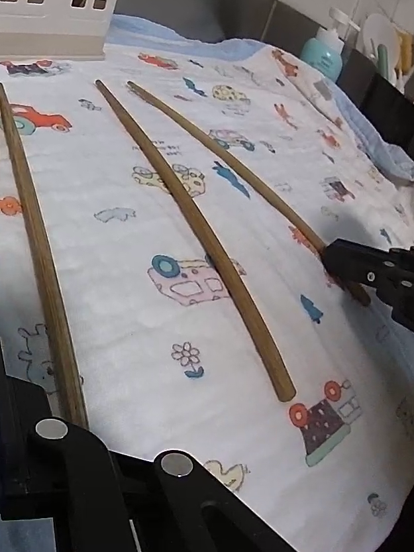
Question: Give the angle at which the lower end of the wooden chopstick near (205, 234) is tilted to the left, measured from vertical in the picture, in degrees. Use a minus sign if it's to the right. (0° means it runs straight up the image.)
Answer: -31

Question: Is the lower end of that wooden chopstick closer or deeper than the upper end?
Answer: closer

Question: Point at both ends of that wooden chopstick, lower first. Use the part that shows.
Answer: (288, 401) and (95, 81)

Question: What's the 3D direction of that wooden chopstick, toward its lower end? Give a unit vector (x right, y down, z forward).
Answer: x=0.46, y=0.79, z=-0.41

